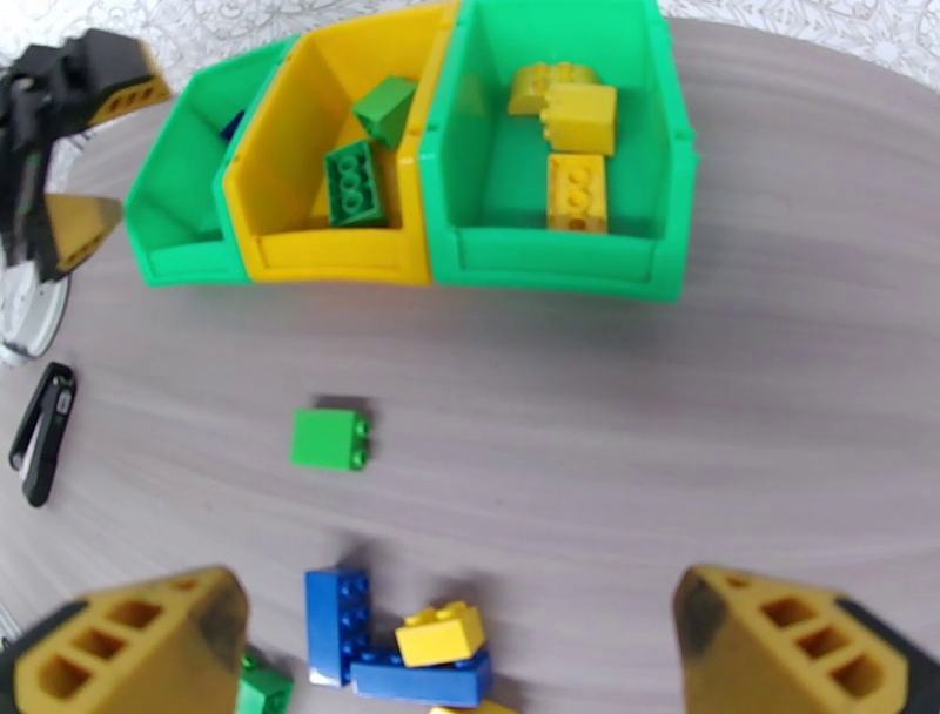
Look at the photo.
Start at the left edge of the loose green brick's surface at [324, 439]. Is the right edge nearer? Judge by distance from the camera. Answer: yes
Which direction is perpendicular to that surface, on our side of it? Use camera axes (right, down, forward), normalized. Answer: x=-0.26, y=-0.27, z=-0.93
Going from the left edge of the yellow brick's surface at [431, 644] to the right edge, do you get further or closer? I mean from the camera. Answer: closer
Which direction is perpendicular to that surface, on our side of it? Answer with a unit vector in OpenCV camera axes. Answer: x=-0.24, y=-0.29, z=-0.93
